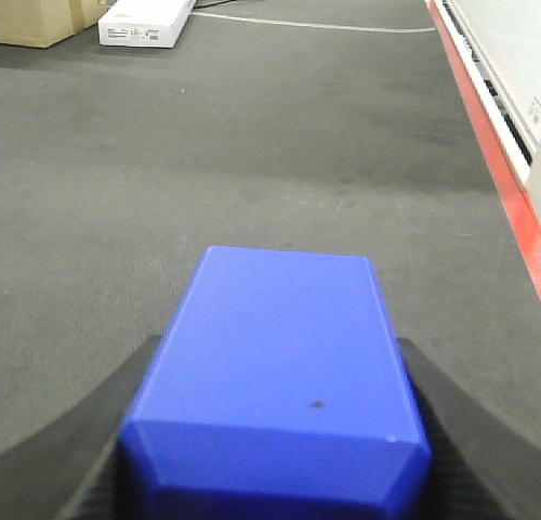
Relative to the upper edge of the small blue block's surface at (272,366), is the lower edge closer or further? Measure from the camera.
closer
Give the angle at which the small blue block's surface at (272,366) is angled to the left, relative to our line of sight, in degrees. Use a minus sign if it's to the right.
-3
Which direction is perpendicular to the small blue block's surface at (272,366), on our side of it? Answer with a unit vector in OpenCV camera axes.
[0.03, -0.90, -0.44]
